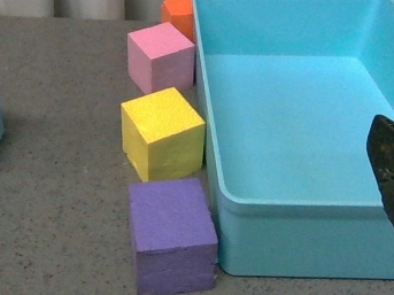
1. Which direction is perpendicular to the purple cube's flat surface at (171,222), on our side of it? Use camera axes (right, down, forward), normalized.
x=0.08, y=-0.70, z=-0.71
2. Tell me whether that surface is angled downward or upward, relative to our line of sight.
upward
